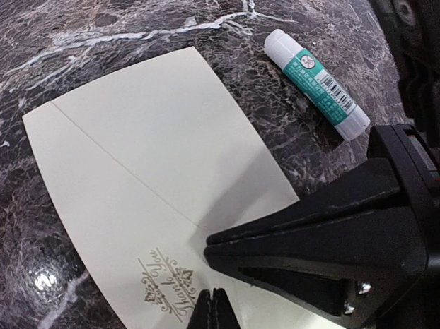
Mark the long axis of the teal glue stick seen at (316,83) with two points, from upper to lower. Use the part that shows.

(268,35) and (358,135)

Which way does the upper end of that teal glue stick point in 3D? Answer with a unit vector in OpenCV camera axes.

[-0.67, -0.75, 0.01]

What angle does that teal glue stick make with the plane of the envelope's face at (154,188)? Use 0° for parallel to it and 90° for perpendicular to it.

2°

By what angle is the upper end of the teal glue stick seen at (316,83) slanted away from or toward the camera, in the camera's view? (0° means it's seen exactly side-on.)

0°

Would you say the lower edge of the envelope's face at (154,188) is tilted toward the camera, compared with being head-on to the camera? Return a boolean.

True

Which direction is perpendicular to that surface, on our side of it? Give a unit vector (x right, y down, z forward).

[0.28, -0.31, -0.91]

